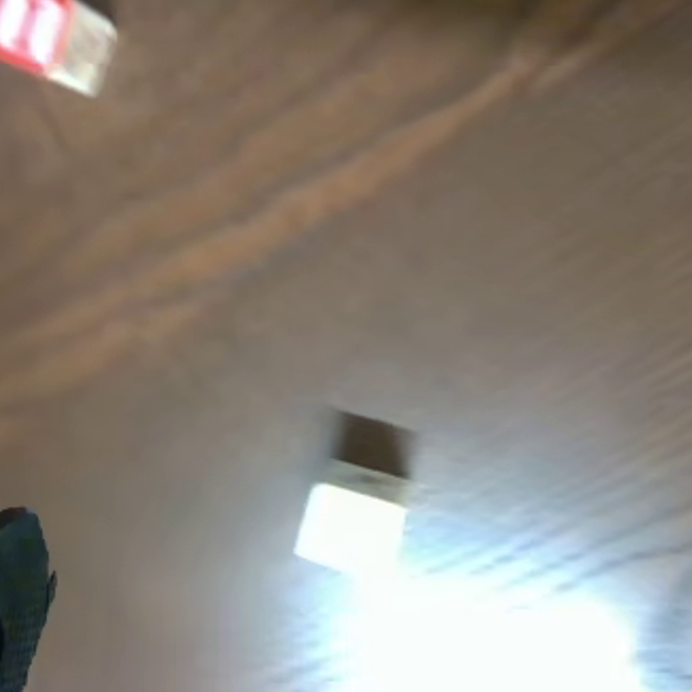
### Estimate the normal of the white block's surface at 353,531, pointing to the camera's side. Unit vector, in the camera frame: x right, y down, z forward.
(-0.20, 0.14, -0.97)

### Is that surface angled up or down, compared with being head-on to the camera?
Down.

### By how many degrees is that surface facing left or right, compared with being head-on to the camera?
11 degrees left.

